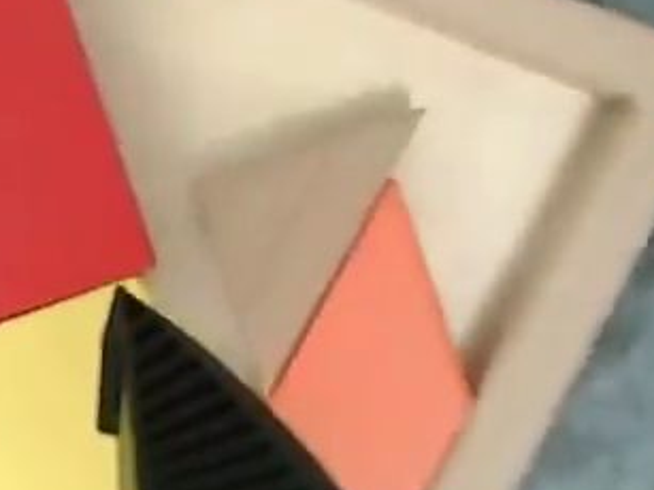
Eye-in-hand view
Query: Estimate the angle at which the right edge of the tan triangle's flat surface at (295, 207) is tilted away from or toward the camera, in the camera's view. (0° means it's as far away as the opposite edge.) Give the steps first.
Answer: Normal (right, down, forward): (0.11, 0.02, -0.99)
Result: 4° away
